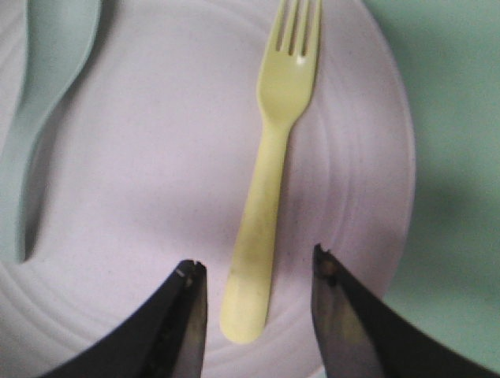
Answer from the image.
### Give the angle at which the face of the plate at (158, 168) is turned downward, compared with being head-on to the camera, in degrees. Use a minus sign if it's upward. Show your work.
Normal (right, down, forward): (-0.02, 0.09, -1.00)
Result: 3

